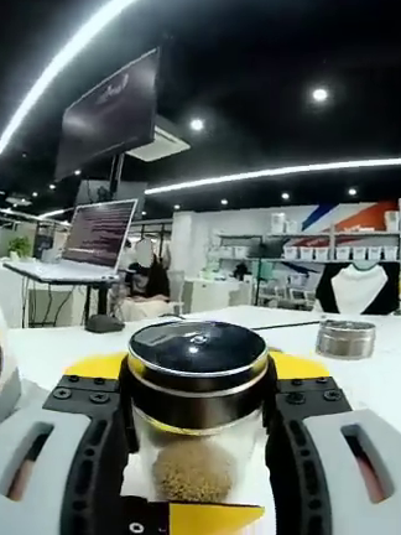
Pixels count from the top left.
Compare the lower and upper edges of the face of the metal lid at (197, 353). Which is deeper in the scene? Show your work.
Normal (right, down, forward): [0.03, -0.97, -0.24]
Result: Upper.
